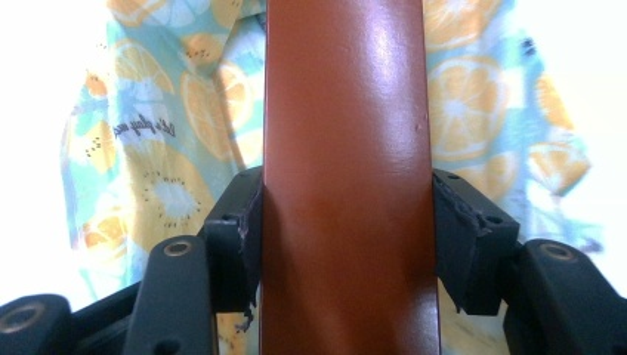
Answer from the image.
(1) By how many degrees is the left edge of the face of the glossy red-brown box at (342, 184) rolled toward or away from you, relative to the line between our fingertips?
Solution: 1 degree away from me.
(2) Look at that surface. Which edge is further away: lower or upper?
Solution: The upper edge.
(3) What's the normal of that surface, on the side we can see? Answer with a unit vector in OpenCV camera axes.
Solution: x=0.00, y=-0.17, z=-0.99
